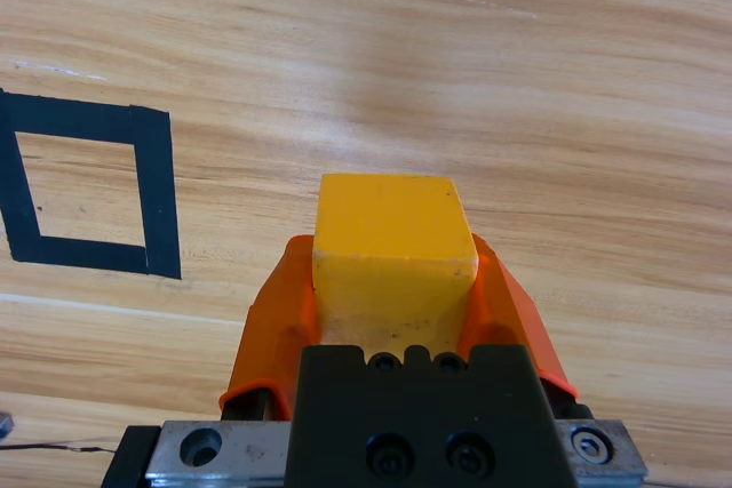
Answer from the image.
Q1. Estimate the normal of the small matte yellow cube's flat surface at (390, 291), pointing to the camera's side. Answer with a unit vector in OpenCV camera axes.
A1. (-0.01, 0.54, -0.84)

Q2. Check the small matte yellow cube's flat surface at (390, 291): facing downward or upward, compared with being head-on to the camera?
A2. Down

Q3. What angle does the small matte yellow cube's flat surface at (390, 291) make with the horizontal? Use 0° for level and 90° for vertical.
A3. 3 degrees

